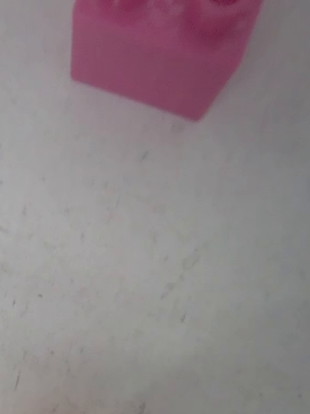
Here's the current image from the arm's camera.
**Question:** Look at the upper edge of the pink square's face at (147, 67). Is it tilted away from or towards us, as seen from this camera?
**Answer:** Towards

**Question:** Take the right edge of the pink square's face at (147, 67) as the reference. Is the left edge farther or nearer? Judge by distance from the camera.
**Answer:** Farther

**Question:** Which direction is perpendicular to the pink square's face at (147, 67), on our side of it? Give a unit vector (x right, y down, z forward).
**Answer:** [-0.26, 0.90, -0.35]

